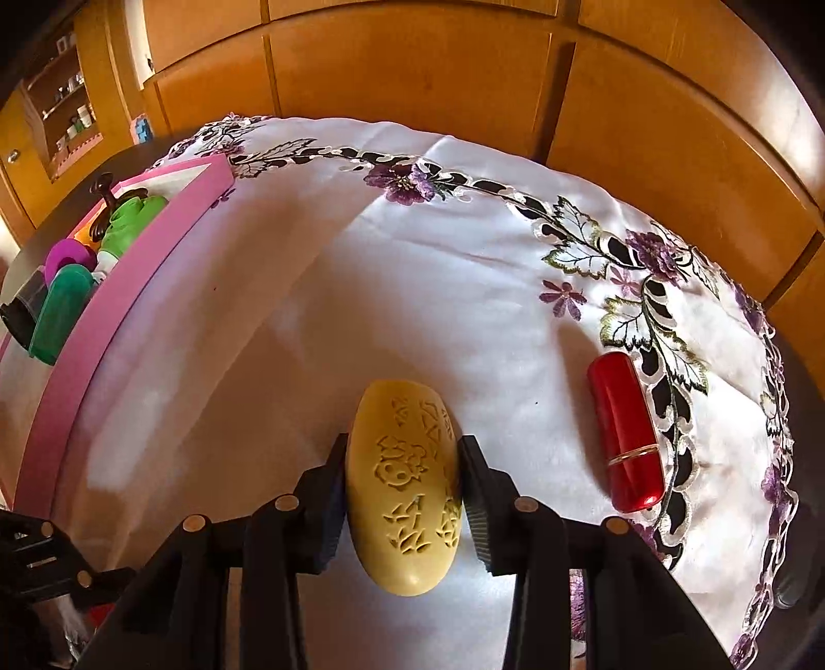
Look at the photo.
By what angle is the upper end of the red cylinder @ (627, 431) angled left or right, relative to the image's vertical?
left by 13 degrees
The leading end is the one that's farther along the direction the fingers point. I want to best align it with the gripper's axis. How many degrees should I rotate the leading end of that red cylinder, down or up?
turn it down by 48 degrees
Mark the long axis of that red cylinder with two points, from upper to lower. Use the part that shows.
(604, 354) and (640, 510)
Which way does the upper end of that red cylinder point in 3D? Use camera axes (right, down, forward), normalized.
[-0.07, -0.85, 0.53]
